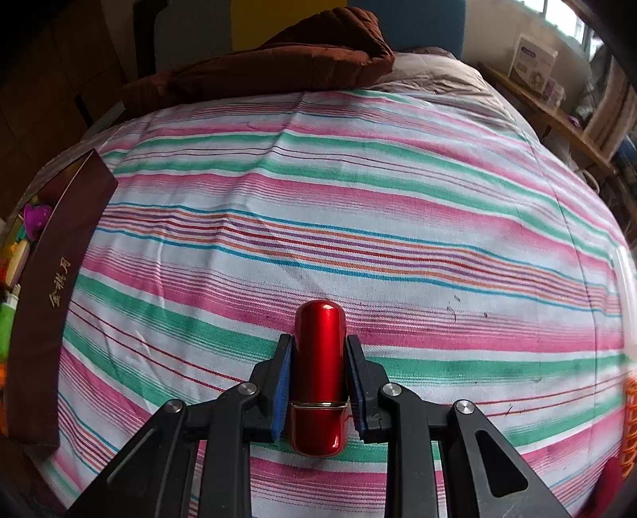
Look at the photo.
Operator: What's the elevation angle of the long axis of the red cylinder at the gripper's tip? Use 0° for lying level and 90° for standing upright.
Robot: 1 degree
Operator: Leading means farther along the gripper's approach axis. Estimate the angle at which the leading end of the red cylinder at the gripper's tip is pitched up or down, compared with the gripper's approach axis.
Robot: up by 50 degrees
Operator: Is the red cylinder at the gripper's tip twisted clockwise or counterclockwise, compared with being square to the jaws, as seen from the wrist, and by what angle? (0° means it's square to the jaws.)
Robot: clockwise by 1 degree
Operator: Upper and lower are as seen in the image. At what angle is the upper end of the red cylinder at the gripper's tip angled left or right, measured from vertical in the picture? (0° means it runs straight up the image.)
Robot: right by 1 degree
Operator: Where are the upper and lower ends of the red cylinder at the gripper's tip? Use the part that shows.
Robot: x=319, y=300 and x=318, y=456
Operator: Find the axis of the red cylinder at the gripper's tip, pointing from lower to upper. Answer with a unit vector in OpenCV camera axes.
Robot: [0.01, -0.87, 0.50]
